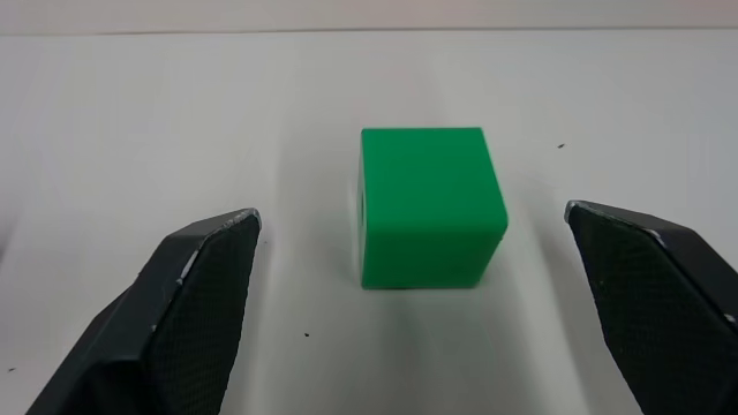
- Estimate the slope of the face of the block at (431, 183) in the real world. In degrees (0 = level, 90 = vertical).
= 1°
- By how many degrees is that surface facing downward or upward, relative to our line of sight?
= up by 38°
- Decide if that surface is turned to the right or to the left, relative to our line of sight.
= right
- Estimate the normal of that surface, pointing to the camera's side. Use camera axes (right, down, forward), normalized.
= [0.08, -0.56, -0.82]
